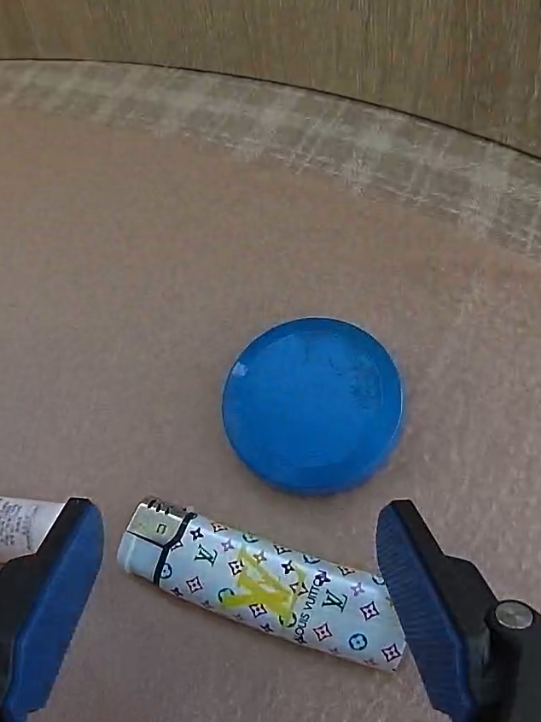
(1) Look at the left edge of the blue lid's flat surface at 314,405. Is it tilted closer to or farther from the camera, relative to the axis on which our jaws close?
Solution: Farther from the camera
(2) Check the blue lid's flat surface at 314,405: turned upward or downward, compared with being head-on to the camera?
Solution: Upward
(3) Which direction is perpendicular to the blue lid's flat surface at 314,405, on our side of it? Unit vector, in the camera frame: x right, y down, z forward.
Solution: (-0.19, -0.39, -0.90)
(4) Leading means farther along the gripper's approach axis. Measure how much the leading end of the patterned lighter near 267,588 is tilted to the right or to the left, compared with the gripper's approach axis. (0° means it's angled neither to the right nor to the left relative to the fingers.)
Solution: 64 degrees to the left
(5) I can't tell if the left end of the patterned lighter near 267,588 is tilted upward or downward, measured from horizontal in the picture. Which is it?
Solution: Upward
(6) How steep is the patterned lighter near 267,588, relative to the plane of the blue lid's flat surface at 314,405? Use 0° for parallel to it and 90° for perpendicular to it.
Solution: 1 degree
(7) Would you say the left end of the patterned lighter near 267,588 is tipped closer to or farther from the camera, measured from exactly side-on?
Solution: Farther from the camera
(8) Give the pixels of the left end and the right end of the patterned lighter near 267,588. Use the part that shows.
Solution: 127,525 and 409,640
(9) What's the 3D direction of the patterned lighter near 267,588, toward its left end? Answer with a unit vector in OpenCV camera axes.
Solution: (-0.91, -0.26, 0.32)
